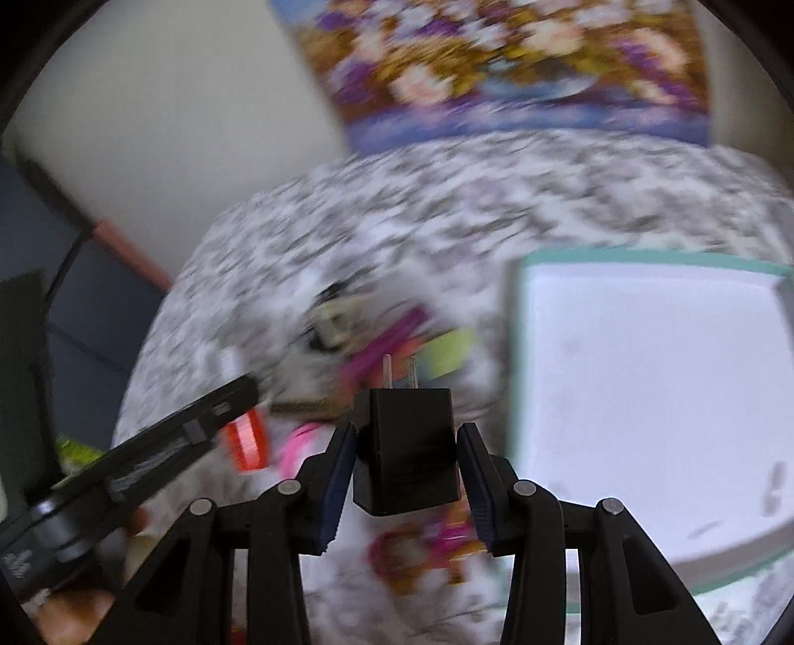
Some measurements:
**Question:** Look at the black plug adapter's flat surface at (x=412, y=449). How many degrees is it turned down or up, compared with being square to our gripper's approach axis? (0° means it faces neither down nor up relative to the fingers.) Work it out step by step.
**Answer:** Normal (right, down, forward): x=0.35, y=-0.40, z=-0.85
Fingers: x=0.02, y=-0.17, z=0.99
Result: up by 36°

